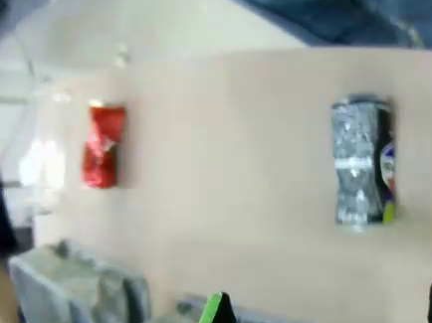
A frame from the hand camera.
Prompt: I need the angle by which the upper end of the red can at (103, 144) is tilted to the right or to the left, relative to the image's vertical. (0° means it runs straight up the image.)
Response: 10 deg to the right

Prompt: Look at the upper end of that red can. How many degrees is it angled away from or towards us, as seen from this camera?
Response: 5 deg towards us

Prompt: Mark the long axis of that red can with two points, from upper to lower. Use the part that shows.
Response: (111, 101) and (96, 187)

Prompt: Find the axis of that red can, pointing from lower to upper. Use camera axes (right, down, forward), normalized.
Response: [0.21, -0.97, -0.08]

